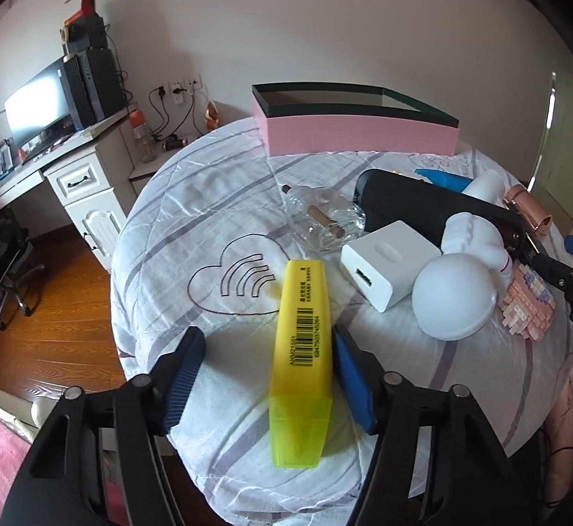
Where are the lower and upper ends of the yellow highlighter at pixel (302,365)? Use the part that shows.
(296,468) and (304,259)

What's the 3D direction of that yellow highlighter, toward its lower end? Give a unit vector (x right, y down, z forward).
[-0.04, 0.76, -0.64]

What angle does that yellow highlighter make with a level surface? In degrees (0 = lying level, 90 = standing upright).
1°

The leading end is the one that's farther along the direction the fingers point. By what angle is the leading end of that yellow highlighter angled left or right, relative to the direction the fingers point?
right by 7°

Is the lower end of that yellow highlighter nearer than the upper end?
yes

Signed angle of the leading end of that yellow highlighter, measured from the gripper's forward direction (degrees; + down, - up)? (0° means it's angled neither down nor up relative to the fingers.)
-36

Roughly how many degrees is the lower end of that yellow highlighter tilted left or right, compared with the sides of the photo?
left by 2°

